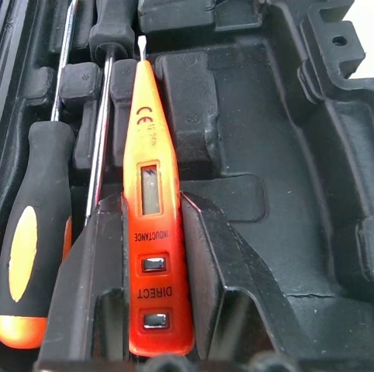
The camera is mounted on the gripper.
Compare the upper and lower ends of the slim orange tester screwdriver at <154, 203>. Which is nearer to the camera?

Lower

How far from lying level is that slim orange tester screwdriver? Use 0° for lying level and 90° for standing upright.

1 degree

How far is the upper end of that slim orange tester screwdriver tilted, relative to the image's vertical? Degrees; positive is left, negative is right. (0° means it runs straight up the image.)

4

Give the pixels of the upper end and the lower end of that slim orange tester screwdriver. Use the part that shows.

<143, 57> and <164, 355>

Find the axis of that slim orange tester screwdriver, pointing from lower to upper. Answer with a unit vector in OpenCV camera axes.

x=-0.11, y=-0.89, z=0.45

